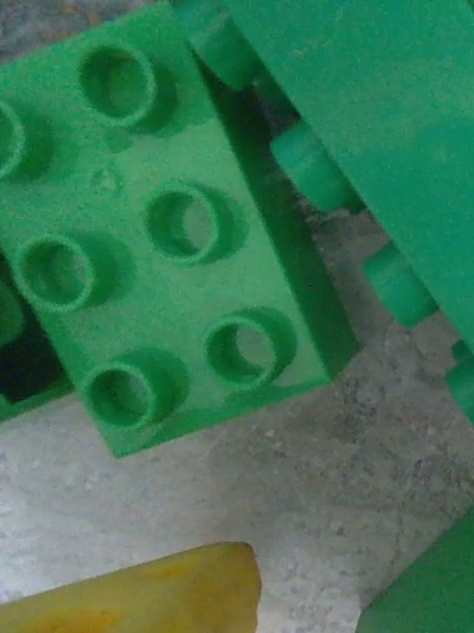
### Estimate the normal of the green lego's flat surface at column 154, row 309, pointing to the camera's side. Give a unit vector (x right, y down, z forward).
x=-0.40, y=0.15, z=-0.90

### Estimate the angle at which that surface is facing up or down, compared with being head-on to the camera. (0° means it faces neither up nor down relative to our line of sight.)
10 degrees down

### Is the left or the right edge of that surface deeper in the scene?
the left edge

